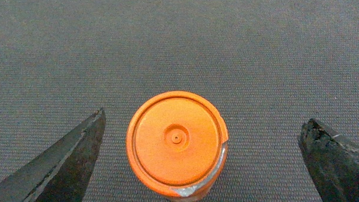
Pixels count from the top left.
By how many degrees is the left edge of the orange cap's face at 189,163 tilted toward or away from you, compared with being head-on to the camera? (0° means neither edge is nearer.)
0 deg.
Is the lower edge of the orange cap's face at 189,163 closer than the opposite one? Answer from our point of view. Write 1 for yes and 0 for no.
1
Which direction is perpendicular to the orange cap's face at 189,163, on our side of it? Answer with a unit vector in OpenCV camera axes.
[-0.04, -0.40, -0.92]
